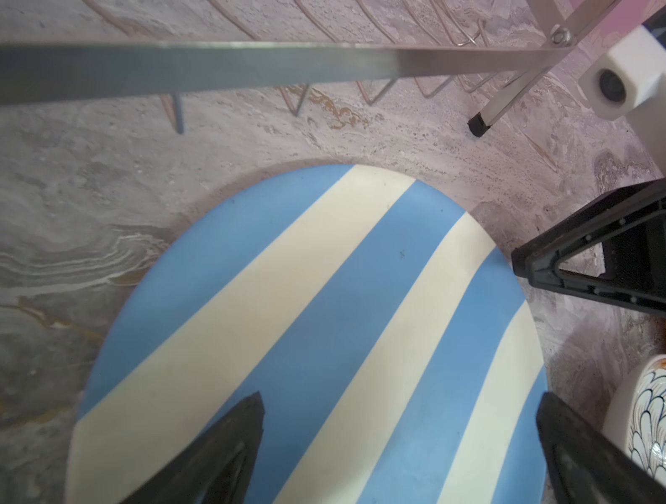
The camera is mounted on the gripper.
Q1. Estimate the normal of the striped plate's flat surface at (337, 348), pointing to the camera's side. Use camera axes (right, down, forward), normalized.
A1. [0.29, -0.26, -0.92]

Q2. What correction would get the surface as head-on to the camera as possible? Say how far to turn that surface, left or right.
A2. turn it left by 18 deg

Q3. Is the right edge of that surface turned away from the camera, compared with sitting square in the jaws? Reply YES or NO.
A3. YES

